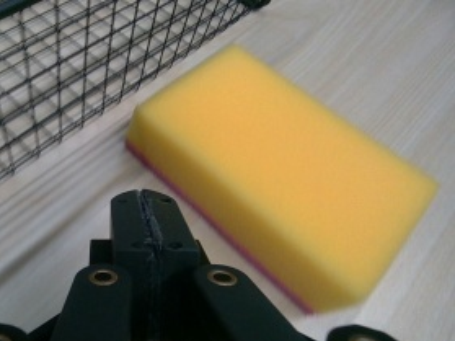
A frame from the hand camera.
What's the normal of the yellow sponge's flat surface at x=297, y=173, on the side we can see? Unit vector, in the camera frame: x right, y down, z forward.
[0.34, -0.52, -0.79]
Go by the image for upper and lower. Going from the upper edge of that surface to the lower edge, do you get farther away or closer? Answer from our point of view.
Closer.
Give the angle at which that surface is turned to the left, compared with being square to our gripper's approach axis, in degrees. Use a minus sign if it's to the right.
-6
